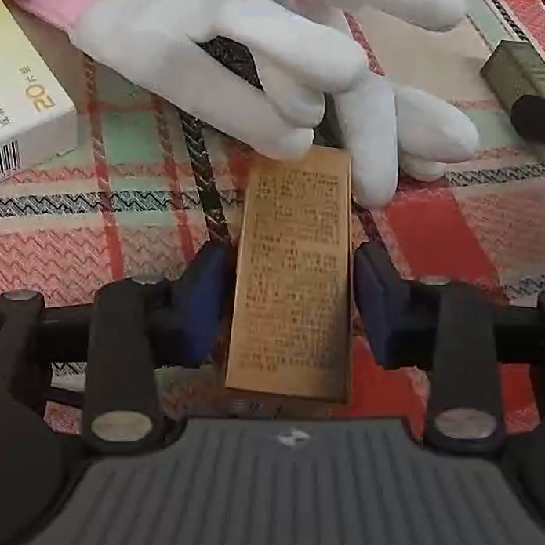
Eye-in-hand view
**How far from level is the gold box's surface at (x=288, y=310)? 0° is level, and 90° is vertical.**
9°

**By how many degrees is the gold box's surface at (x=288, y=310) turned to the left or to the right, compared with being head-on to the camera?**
8° to the right

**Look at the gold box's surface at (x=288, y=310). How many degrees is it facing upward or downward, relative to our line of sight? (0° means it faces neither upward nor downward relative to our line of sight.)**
26° upward

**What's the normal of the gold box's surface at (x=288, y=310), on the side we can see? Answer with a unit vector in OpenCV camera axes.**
[0.10, -0.49, -0.87]

